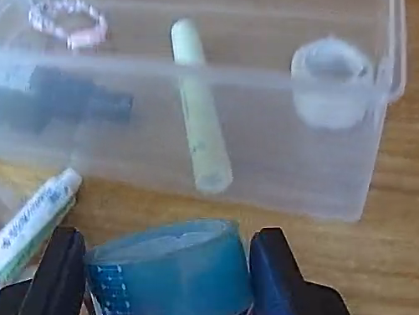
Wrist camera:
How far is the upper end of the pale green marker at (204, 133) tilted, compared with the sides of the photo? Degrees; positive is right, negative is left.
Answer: -12
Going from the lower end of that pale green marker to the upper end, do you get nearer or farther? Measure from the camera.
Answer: Nearer
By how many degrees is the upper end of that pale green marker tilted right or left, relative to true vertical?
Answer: 0°
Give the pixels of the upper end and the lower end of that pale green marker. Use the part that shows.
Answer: (191, 74) and (216, 193)
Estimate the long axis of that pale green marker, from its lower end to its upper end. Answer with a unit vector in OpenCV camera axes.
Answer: [-0.12, -0.59, -0.80]
